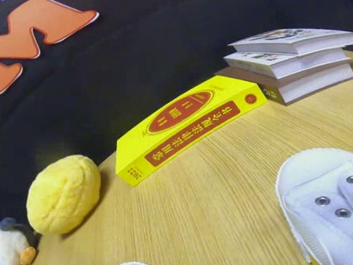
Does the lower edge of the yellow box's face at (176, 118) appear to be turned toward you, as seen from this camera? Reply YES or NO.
YES
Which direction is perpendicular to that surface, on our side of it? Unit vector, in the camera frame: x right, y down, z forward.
x=-0.61, y=-0.71, z=-0.35
